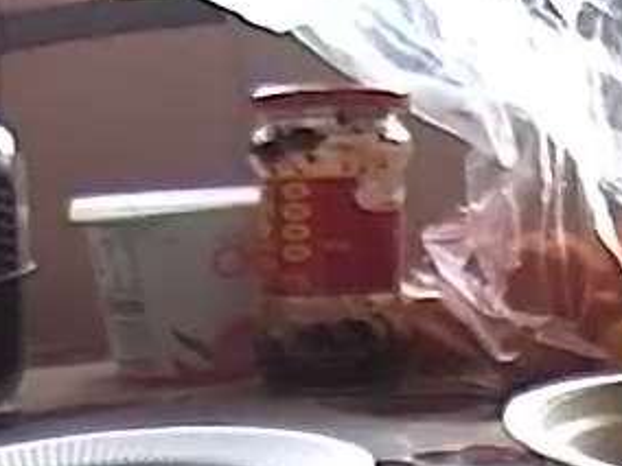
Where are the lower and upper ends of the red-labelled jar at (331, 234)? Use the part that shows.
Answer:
(327, 387) and (335, 83)
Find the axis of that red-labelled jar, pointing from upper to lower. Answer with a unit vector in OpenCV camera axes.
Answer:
x=-0.01, y=1.00, z=0.06
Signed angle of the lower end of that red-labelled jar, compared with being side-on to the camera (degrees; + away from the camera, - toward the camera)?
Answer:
3
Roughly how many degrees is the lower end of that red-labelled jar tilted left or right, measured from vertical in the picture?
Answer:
2° left
